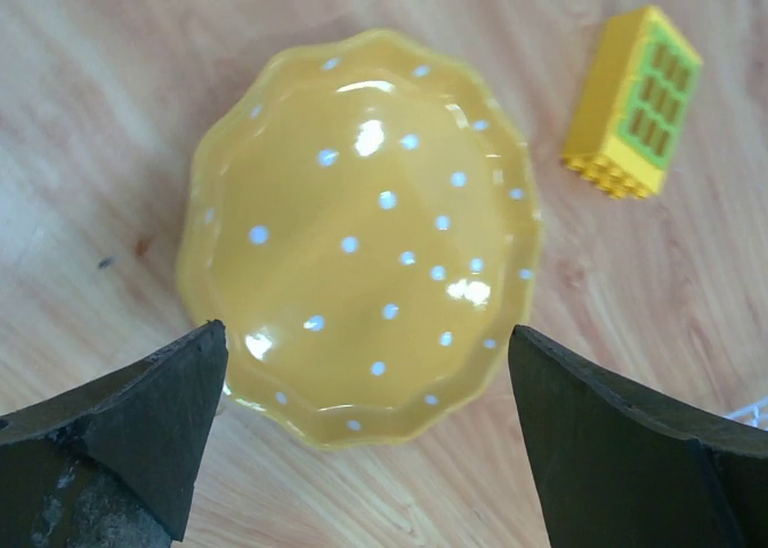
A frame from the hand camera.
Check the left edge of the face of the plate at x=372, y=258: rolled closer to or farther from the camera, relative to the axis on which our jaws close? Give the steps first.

Normal (right, down, forward): (0.49, 0.12, -0.86)
Line between the fingertips: (1.00, 0.01, 0.04)
Result: closer

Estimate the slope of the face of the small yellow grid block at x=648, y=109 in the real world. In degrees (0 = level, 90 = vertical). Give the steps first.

Normal (right, down, forward): (0.49, 0.14, -0.86)
Up: (0.50, 0.12, -0.86)
Result: 1 degree

